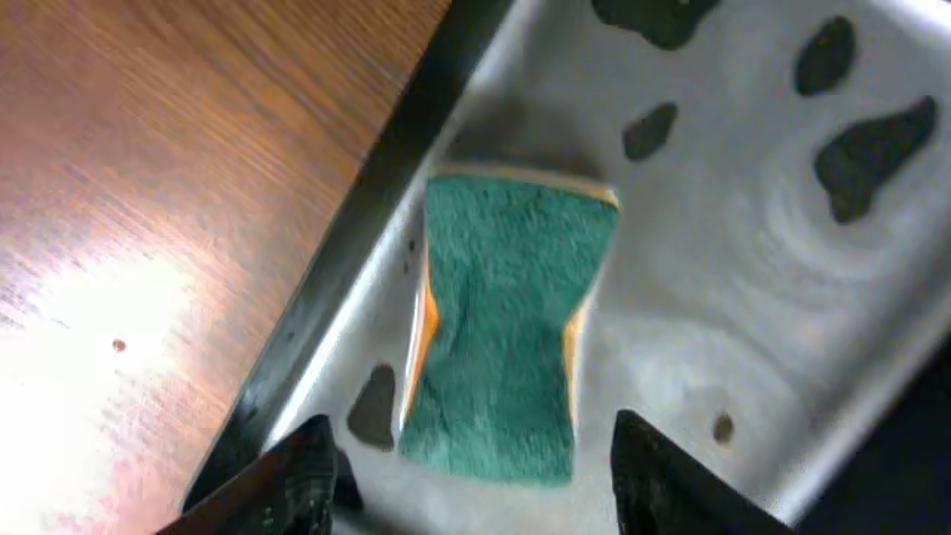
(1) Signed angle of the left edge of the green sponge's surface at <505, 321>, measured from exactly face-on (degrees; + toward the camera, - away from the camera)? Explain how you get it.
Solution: Normal (right, down, forward): x=-0.08, y=0.10, z=-0.99
Result: -1
